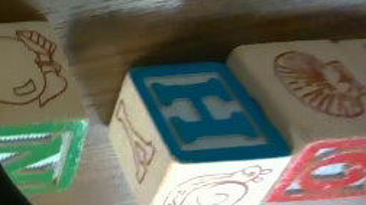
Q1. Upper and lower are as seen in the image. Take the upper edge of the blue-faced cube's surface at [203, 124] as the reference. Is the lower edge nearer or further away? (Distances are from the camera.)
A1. nearer

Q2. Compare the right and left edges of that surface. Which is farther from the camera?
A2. right

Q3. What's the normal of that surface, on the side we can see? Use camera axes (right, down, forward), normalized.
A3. [0.27, -0.60, -0.75]

